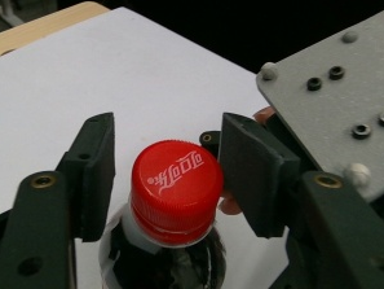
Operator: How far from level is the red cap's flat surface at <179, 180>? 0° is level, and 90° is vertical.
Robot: 4°
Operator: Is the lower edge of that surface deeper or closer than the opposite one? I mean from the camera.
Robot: closer
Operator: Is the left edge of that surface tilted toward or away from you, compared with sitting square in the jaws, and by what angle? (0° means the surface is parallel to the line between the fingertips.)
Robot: toward by 3°
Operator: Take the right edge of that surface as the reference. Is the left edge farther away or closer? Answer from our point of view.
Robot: closer
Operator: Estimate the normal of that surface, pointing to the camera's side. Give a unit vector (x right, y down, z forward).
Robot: x=0.16, y=-0.63, z=-0.76
